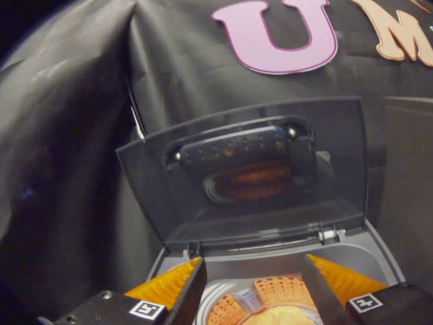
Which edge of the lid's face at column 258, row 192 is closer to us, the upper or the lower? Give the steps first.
Normal (right, down, forward): x=-0.22, y=0.24, z=-0.94
Result: upper
